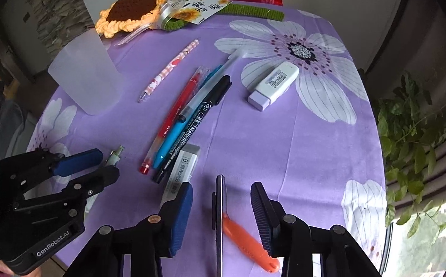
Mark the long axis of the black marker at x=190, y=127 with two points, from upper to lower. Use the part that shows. x=229, y=76 and x=154, y=181
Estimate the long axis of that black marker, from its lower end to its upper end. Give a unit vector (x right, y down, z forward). [0.49, -0.80, 0.35]
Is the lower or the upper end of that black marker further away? The upper end.
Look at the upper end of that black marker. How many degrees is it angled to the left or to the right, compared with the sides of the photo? 35° to the right.
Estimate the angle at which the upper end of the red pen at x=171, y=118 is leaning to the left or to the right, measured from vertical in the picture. 31° to the right.
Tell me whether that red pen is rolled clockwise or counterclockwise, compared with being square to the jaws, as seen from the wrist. Clockwise.
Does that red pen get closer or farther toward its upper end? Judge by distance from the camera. Farther.
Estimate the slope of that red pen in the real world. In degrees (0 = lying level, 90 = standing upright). 1°.
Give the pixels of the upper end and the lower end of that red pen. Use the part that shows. x=205, y=66 and x=141, y=172
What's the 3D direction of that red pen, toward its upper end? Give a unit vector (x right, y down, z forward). [0.36, -0.84, 0.41]
